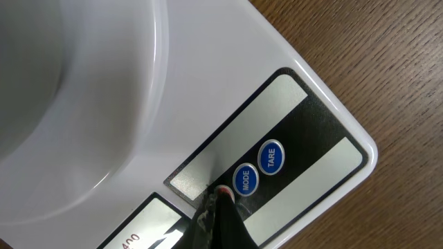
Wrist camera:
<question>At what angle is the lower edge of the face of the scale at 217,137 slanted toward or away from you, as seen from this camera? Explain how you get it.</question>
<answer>Normal (right, down, forward): (0.00, 0.25, -0.97)
Result: Away by 18 deg</answer>
